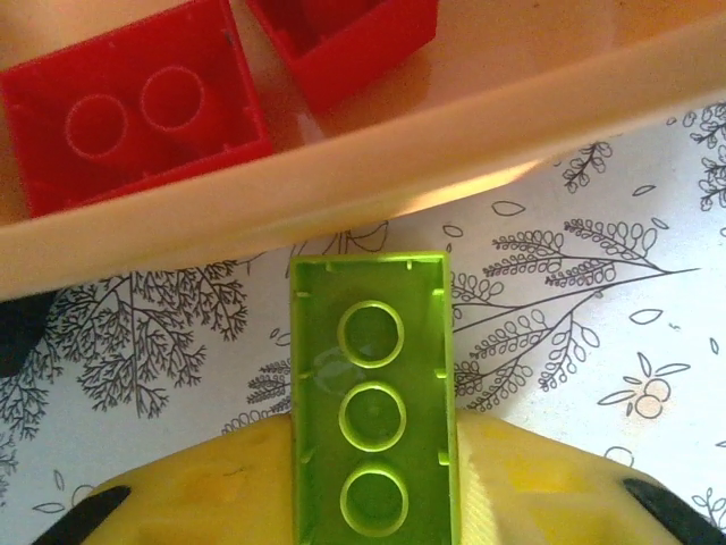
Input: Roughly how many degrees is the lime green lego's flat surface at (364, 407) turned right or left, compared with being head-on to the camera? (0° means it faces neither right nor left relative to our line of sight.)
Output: 8° left
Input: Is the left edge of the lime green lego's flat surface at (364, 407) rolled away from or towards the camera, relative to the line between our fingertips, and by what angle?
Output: 7° away
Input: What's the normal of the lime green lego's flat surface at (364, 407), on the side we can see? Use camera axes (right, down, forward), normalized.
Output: (-0.14, -0.13, -0.98)
